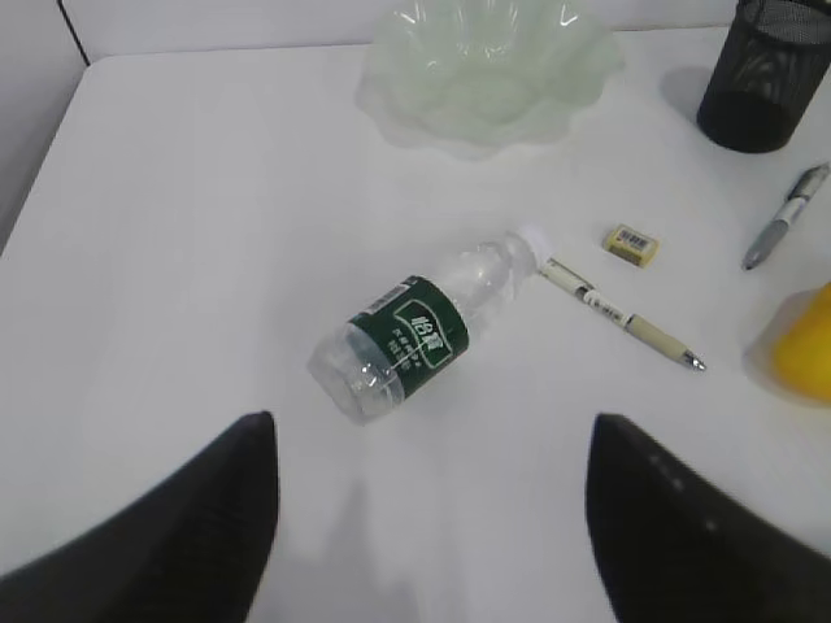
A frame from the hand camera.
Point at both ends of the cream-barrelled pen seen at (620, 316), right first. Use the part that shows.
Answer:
(704, 371) and (544, 265)
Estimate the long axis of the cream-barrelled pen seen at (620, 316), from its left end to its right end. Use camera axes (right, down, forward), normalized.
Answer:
x=0.71, y=0.56, z=-0.42
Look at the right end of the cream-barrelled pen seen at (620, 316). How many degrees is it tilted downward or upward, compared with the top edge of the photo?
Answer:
down by 33°
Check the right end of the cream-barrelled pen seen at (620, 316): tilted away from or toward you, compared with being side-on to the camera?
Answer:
toward
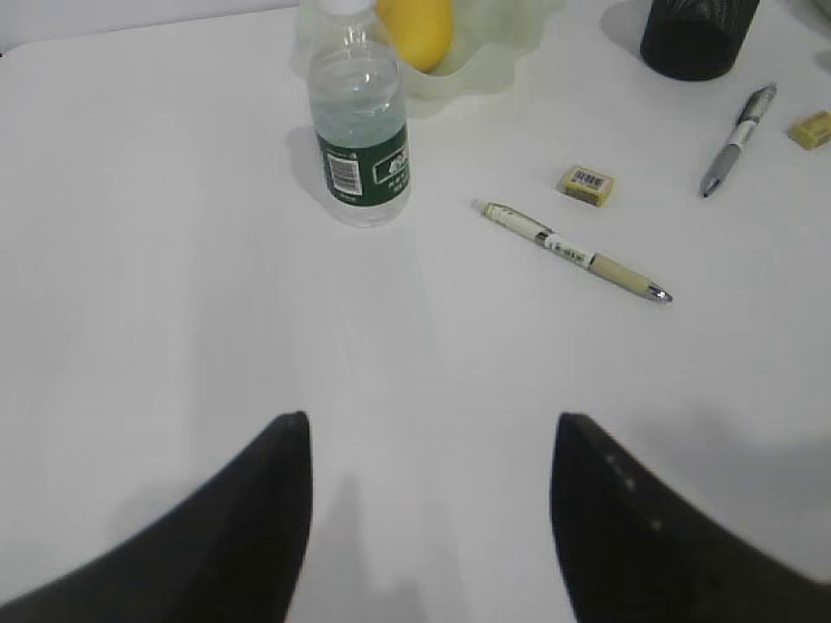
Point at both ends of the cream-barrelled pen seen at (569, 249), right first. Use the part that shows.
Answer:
(671, 301) and (475, 201)
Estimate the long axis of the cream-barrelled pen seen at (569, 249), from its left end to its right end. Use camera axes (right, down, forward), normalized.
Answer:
x=0.79, y=0.49, z=-0.37
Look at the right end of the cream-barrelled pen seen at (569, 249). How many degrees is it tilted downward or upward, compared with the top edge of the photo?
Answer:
down by 27°
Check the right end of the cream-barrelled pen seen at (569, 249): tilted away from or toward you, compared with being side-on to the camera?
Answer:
toward
